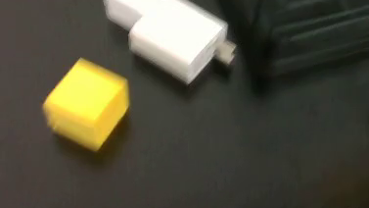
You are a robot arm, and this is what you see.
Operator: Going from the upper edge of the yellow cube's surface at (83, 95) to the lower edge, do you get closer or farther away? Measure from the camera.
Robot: closer
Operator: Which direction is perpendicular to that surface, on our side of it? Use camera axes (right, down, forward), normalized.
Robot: (0.05, -0.49, -0.87)
